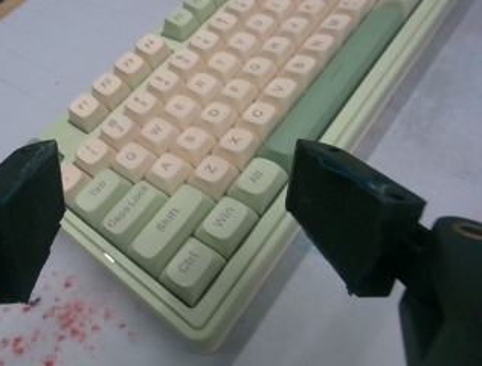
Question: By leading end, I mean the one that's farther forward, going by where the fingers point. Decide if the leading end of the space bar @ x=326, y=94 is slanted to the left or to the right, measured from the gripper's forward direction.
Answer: To the right.

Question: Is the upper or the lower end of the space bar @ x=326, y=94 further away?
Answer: The upper end.

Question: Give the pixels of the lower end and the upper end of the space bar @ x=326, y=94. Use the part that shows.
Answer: x=268, y=162 and x=402, y=7

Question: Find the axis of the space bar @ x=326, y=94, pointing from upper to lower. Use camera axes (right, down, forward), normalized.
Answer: x=-0.59, y=0.69, z=-0.41

